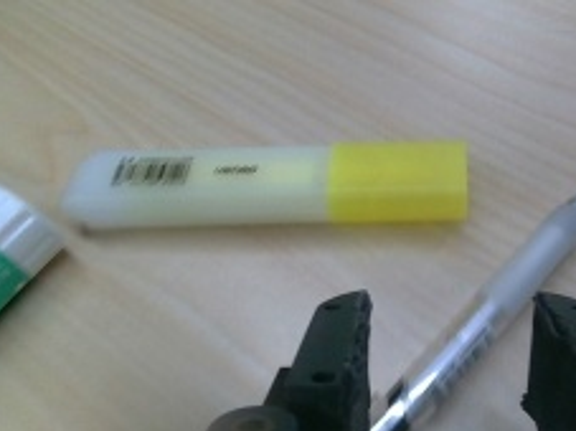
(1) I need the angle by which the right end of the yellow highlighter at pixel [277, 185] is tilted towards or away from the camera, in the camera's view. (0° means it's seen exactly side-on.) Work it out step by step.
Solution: Ends: right [468, 179]; left [59, 192]
Axis, left to right (right, down, forward): x=0.96, y=-0.04, z=-0.26
Result: Towards by 18°.
